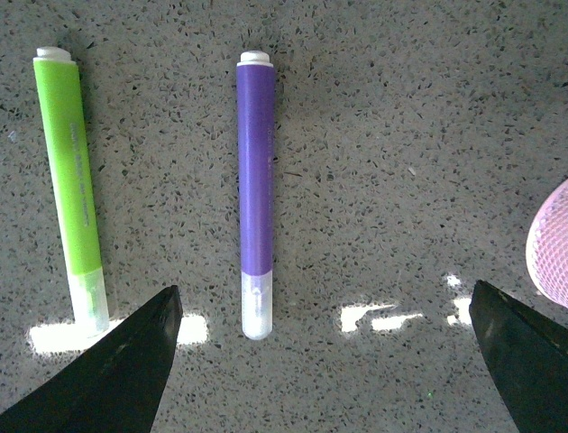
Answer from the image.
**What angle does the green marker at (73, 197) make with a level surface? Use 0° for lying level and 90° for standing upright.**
0 deg

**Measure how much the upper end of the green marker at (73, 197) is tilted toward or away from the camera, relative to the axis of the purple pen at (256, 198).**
1 deg away

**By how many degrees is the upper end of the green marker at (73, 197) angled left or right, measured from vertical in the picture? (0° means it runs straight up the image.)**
8 deg left

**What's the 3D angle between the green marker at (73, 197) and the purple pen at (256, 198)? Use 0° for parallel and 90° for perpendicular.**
1 deg

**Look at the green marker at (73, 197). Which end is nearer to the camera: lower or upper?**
Upper

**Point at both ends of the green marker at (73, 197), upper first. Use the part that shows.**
(51, 47) and (93, 334)

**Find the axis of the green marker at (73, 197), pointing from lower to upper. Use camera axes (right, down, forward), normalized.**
[0.01, -0.97, -0.25]

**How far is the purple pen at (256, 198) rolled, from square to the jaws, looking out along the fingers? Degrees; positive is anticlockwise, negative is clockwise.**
1

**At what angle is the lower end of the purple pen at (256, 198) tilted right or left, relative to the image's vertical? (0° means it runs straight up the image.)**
0 deg

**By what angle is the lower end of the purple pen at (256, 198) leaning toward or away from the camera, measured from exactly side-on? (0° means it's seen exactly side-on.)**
14 deg away

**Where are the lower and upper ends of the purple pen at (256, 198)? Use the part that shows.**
(257, 339) and (255, 51)

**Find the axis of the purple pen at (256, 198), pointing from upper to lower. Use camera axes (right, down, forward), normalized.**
[-0.01, 0.97, 0.26]

